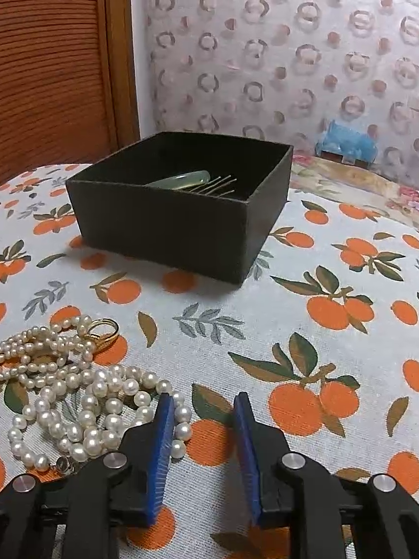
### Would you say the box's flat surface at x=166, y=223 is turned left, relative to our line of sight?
Yes

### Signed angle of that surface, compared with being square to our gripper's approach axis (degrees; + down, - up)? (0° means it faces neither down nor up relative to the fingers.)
38

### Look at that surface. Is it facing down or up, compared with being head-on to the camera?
Down

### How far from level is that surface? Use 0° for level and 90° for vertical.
90 deg

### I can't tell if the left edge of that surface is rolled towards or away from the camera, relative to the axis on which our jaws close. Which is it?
Away

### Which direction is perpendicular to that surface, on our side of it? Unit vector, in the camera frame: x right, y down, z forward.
[-0.41, 0.62, -0.67]

